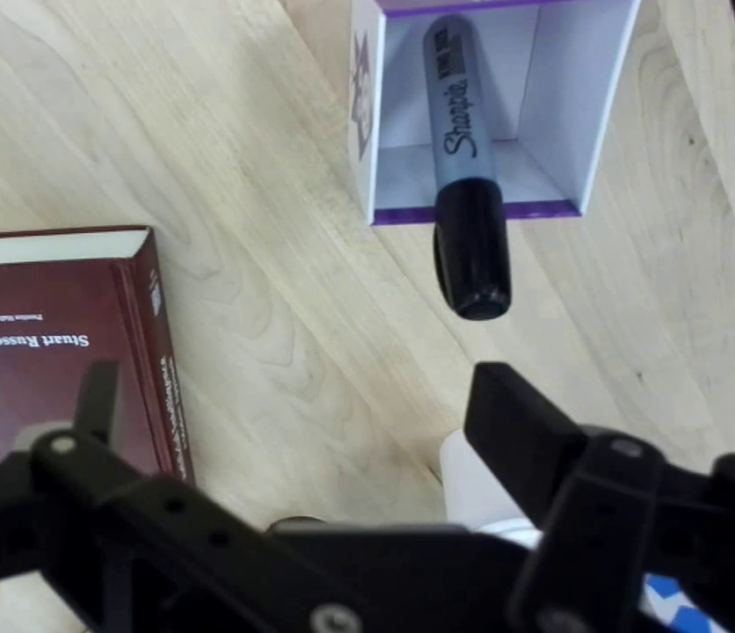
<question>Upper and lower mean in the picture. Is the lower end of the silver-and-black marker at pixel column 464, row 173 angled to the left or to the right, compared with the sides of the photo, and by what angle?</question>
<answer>right by 6 degrees</answer>
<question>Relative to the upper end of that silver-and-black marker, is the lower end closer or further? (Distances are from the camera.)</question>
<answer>closer</answer>
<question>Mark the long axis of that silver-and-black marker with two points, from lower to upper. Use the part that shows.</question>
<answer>column 480, row 320 and column 446, row 16</answer>
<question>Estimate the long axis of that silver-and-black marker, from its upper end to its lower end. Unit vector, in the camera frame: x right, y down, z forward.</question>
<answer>[0.01, 0.87, -0.49]</answer>
